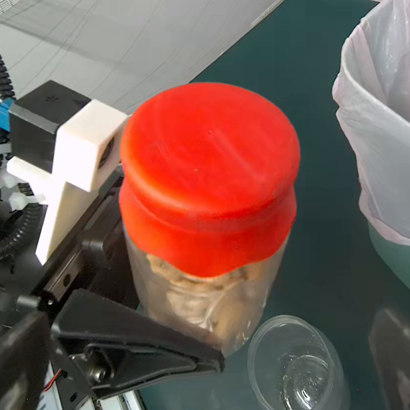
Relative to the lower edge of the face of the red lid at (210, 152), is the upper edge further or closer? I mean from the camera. further
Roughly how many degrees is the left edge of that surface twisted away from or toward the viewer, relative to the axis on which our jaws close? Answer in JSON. {"direction": "none", "degrees": 0}
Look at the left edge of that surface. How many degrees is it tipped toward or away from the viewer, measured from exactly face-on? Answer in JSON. {"direction": "toward", "degrees": 1}
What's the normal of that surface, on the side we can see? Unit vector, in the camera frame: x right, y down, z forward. [0.00, -0.55, -0.84]
